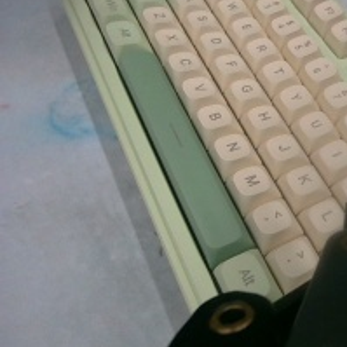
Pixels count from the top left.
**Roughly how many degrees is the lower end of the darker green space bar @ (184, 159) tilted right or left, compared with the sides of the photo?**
26 degrees right

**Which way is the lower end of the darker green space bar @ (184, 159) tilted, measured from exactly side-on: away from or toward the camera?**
Toward

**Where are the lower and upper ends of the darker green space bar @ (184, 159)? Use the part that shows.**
(233, 258) and (130, 47)

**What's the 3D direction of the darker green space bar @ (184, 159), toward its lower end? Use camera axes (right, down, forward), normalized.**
[0.32, 0.75, -0.58]

